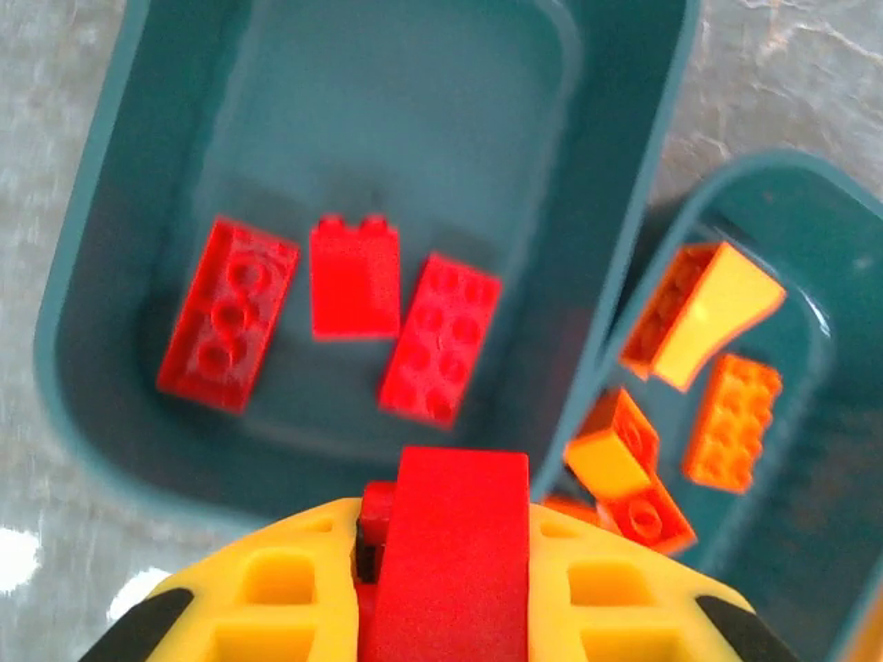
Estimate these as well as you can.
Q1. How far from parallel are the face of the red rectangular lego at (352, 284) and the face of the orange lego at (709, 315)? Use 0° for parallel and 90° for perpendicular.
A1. 2 degrees

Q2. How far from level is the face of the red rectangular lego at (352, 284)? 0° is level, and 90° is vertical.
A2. 3 degrees

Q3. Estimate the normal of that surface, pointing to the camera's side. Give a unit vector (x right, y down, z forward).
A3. x=0.22, y=0.05, z=-0.97

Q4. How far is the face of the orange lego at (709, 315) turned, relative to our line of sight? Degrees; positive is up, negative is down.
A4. -4

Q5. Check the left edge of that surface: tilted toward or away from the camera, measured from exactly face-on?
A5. toward the camera

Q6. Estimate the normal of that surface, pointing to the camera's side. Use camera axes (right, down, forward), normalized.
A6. x=0.21, y=0.08, z=-0.97

